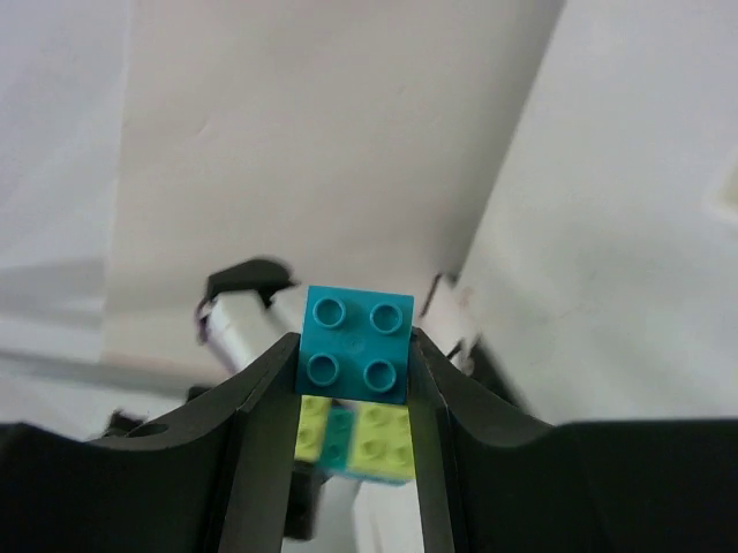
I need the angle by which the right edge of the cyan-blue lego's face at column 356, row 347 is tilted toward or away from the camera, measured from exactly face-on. Away from the camera by 3°
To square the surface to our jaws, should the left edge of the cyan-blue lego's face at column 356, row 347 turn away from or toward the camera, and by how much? Turn it away from the camera by 6°
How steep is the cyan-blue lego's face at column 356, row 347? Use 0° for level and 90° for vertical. 80°
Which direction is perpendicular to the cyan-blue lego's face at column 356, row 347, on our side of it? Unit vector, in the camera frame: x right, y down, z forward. (0.08, -0.24, -0.97)
